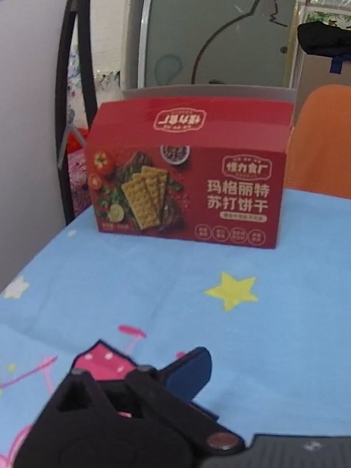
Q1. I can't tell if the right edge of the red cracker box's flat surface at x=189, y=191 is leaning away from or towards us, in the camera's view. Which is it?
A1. Towards us

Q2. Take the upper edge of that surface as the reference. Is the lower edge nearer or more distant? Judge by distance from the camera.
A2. More distant

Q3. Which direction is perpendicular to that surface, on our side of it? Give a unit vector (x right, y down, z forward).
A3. x=-0.35, y=0.51, z=-0.79

